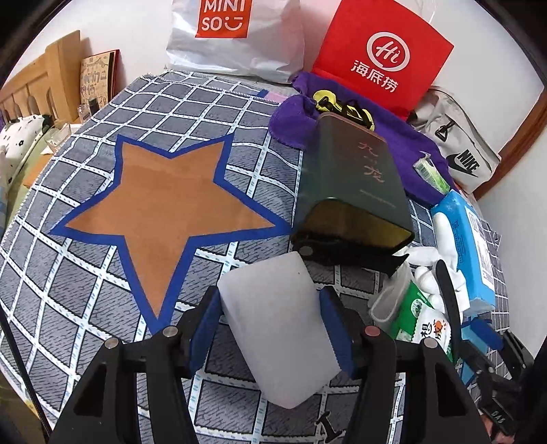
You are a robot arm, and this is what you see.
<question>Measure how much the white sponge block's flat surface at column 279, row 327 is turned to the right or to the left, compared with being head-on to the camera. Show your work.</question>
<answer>Normal (right, down, forward): [0.25, -0.44, -0.86]
Result: To the right by 16 deg.</answer>
